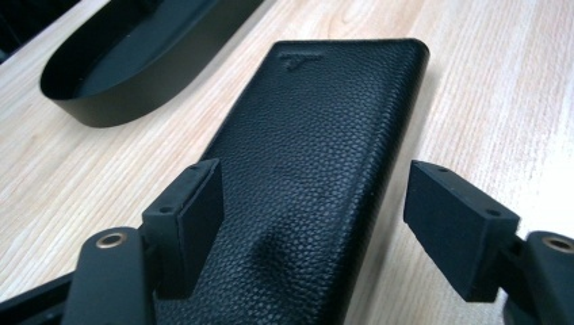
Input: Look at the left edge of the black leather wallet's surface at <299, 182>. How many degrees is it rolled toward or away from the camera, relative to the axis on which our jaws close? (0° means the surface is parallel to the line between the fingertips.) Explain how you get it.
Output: Normal (right, down, forward): x=-0.33, y=-0.53, z=-0.78
Line between the fingertips: x=1.00, y=0.00, z=0.00
Result: away by 19°
